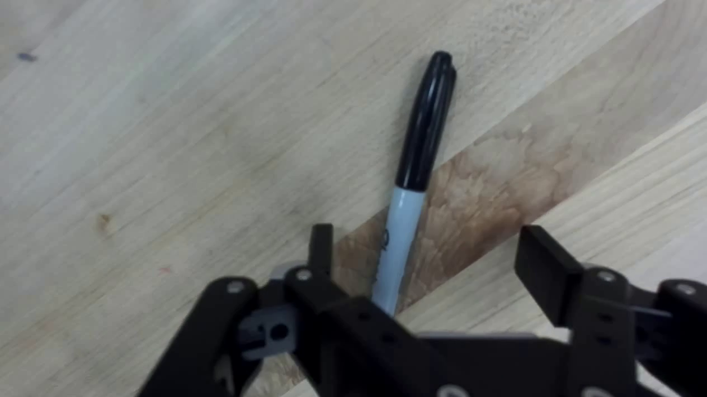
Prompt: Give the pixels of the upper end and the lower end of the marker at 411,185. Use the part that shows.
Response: 444,51 and 380,312

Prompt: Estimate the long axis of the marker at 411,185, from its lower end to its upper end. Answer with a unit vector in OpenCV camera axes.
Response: [0.21, -0.96, -0.21]

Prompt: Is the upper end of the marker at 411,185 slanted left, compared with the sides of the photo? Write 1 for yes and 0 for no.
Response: 0

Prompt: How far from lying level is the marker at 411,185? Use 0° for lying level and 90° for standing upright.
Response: 1 deg

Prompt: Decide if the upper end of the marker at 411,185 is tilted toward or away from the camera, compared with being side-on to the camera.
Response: toward

